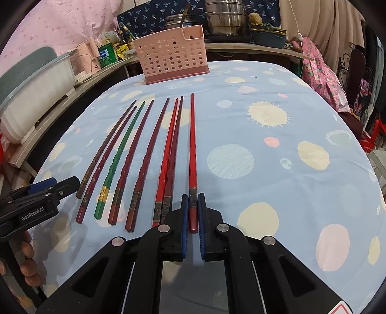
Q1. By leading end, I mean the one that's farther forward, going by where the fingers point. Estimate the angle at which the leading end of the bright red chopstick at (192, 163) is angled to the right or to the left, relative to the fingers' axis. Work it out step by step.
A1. Ends: upper (192, 93); lower (193, 233)
Axis, lower to upper (right, down, forward): [-0.01, -0.74, 0.68]
Fingers: [0.00, -0.22, 0.98]
Result: 1 degree to the left

